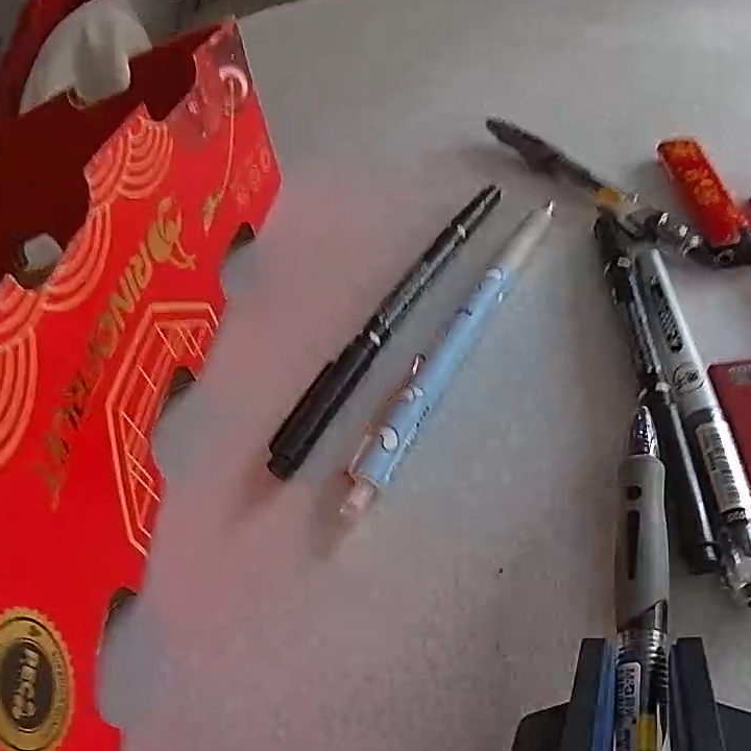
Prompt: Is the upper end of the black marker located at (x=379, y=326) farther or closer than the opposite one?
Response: Farther.

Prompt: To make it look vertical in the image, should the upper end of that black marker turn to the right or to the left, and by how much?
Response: Turn it left by 39 degrees.

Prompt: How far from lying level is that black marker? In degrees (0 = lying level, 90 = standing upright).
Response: 1 degree.

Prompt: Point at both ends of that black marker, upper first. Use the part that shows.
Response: (x=499, y=189) and (x=272, y=474)

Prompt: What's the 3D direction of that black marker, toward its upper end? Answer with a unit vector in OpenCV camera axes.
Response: x=0.54, y=-0.72, z=0.44

